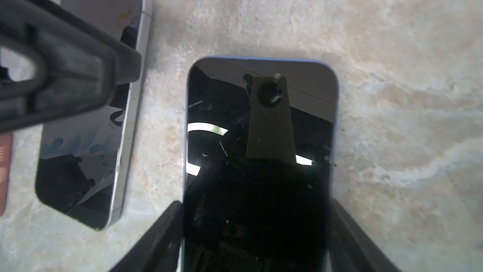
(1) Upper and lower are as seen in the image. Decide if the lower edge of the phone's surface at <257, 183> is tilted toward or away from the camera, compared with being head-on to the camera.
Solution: away from the camera
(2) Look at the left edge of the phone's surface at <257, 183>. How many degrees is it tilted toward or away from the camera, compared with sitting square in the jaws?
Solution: away from the camera by 7°
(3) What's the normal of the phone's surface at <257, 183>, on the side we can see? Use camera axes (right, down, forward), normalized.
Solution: [-0.17, 0.16, -0.97]
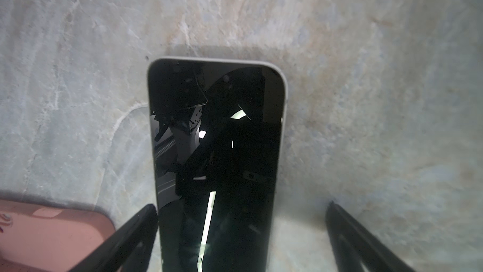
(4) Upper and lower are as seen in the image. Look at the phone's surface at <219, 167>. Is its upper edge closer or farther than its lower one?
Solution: closer
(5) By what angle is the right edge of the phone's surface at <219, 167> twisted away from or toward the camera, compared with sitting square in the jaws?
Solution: toward the camera by 13°
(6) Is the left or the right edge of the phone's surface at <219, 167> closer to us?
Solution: the right edge
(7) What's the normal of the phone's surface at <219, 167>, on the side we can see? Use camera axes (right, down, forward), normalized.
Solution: [-0.22, 0.35, -0.91]
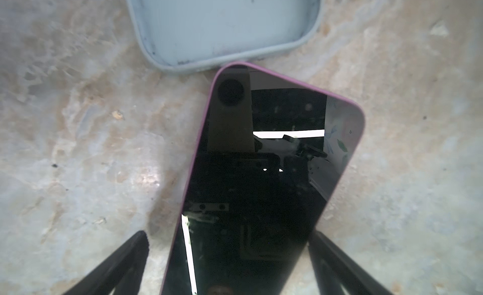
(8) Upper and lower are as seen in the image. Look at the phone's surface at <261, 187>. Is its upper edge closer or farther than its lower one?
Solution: closer
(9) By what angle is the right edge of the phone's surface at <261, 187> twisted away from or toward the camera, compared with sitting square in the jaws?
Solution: 0°
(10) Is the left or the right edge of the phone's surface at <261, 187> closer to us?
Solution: the left edge
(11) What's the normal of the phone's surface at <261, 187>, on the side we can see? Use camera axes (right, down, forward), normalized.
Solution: [0.08, 0.25, -0.96]
